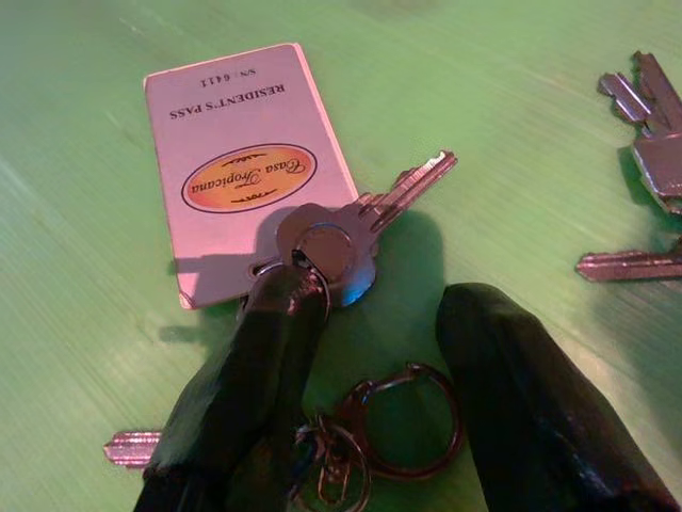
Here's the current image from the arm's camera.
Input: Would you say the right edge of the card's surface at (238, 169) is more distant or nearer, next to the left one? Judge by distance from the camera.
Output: nearer
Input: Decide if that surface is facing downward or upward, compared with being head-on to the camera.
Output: up
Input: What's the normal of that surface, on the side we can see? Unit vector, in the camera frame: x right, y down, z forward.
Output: x=-0.09, y=-0.42, z=-0.90
